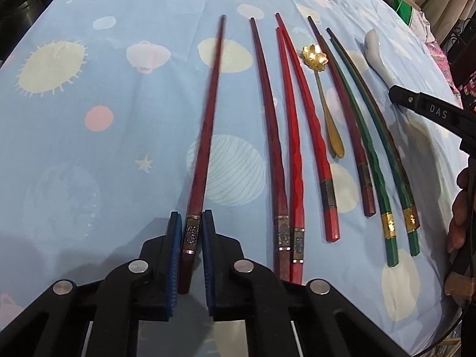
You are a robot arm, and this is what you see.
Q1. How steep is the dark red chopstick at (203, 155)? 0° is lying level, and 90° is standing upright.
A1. 2°.

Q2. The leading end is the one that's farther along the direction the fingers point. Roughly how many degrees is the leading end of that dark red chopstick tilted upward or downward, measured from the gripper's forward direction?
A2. Upward by 45°.

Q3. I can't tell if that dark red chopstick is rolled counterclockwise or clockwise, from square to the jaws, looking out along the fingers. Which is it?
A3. Clockwise.

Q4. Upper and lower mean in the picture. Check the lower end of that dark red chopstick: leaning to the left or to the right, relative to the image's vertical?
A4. To the left.

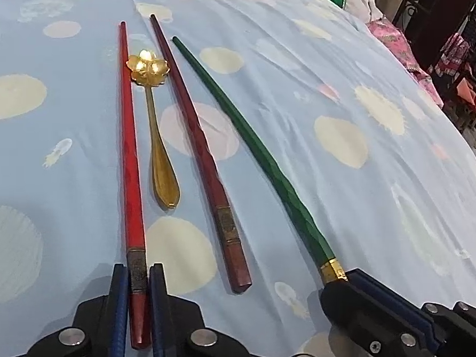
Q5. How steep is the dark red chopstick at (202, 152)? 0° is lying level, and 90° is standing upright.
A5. 1°.

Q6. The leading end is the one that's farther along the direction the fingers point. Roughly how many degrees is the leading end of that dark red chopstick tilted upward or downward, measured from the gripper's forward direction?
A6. Upward by 39°.

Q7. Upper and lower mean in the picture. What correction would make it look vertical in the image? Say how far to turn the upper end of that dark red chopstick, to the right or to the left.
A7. Turn it to the right by 19°.

